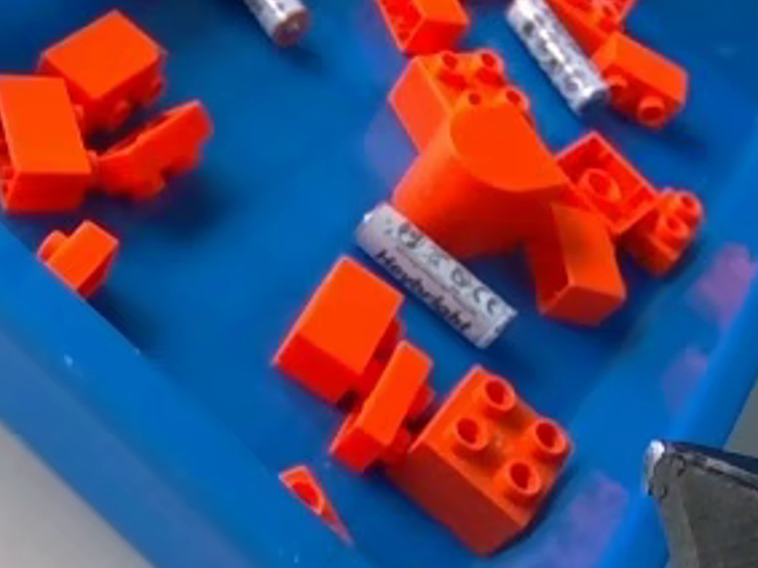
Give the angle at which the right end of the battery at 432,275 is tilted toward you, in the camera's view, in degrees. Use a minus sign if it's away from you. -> -2
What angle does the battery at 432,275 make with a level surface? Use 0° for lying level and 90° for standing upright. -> 0°
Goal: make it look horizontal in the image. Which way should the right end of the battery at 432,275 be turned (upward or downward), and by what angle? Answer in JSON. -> {"turn": "up", "degrees": 39}
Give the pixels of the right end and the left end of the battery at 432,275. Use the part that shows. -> 501,332 and 363,219
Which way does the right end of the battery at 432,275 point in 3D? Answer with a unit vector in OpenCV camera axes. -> x=0.77, y=0.64, z=0.00
